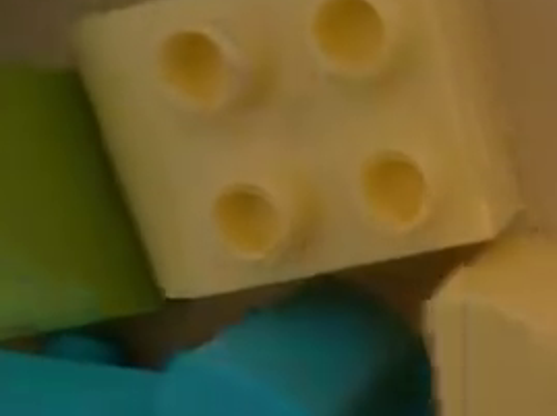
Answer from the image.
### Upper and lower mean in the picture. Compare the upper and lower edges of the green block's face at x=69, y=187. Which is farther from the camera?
Upper

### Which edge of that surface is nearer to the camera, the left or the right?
Left

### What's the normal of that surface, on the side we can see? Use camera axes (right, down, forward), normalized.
[0.80, -0.17, -0.58]

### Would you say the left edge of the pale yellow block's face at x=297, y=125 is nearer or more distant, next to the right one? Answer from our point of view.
More distant

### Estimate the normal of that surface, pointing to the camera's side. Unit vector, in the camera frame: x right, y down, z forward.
[-0.53, 0.18, -0.83]

